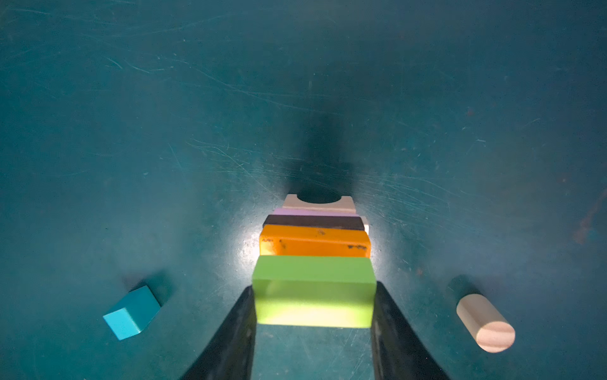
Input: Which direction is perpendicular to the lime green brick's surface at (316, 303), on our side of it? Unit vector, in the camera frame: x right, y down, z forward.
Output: (-0.06, 0.28, -0.96)
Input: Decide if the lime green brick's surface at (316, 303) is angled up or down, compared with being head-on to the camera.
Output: Down
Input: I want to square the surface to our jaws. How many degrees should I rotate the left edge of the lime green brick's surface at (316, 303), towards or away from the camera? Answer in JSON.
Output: {"turn": "towards", "degrees": 4}
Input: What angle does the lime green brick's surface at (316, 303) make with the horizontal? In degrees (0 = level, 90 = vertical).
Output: 3°
